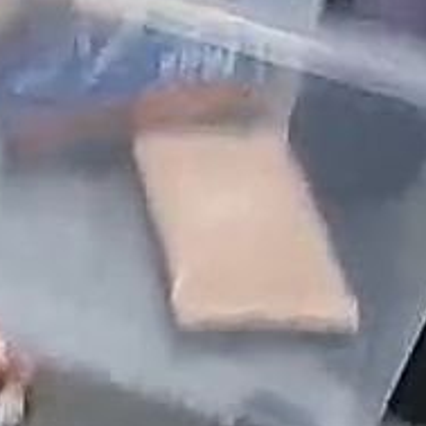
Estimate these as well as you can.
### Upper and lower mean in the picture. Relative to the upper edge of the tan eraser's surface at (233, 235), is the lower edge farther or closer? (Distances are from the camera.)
farther

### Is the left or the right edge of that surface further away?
the left edge

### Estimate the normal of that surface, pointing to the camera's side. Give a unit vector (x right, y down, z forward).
[-0.21, 0.66, -0.73]

